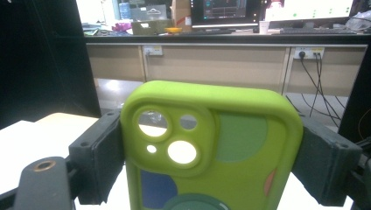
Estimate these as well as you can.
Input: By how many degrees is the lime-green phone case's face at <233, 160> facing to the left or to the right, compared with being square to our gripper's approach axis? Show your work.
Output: Normal (right, down, forward): [-0.09, 0.30, -0.95]
Fingers: [0.00, -0.31, 0.95]
Result: 5 degrees left.
